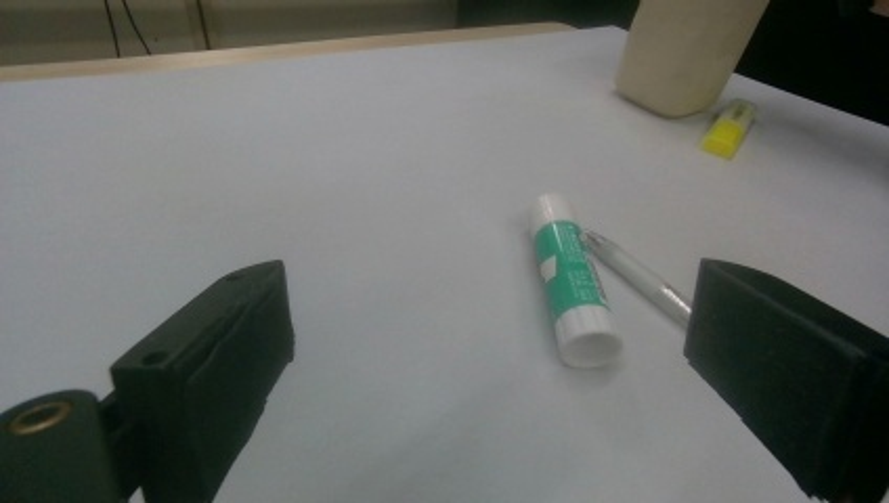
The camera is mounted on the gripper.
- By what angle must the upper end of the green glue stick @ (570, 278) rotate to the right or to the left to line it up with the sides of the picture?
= turn it right by 17°
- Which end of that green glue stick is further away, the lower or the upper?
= upper
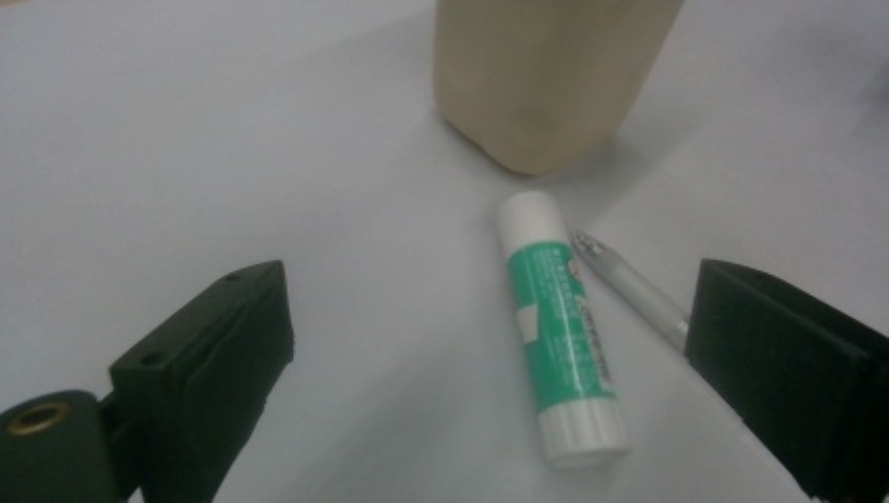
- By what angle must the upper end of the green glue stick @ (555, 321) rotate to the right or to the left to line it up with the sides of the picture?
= turn it right by 12°
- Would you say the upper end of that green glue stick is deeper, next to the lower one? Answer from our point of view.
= yes
